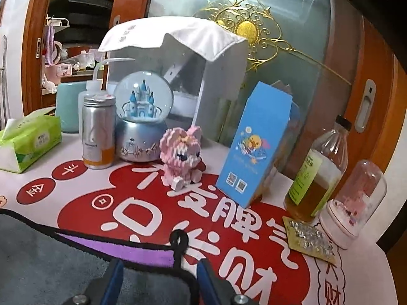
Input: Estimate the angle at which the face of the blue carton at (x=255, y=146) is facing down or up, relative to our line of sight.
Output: 6 degrees down.
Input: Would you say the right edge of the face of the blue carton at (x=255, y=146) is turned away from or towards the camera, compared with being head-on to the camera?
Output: Towards.
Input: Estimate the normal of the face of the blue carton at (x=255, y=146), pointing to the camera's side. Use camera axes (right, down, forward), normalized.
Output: (-0.61, 0.15, -0.78)
